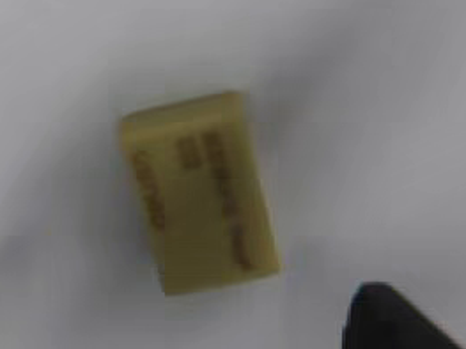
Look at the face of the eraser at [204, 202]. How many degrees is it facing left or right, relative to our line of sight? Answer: 3° right
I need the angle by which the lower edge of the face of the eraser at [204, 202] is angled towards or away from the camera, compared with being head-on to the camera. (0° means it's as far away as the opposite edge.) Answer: 26° away
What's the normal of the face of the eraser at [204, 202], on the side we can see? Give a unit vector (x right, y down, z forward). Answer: x=0.07, y=0.41, z=-0.91
